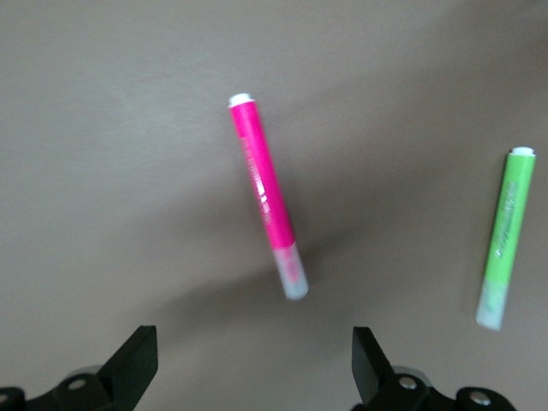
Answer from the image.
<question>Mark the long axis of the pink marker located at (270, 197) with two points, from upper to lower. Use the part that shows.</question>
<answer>(239, 93) and (300, 298)</answer>
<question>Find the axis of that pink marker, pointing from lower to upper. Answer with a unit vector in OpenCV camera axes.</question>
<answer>[-0.27, -0.93, -0.23]</answer>
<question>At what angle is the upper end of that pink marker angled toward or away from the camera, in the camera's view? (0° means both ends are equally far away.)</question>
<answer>13° toward</answer>
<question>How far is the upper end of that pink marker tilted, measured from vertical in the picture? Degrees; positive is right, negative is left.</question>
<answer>-16</answer>
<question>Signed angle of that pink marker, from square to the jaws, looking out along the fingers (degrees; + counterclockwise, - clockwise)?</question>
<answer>15</answer>
